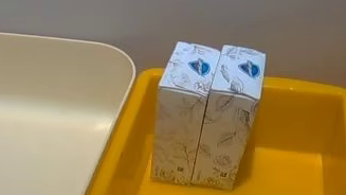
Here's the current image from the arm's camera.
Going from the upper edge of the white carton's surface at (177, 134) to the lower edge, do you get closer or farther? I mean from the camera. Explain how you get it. Normal (right, down, forward): (-0.19, 0.59, -0.78)
Result: Farther
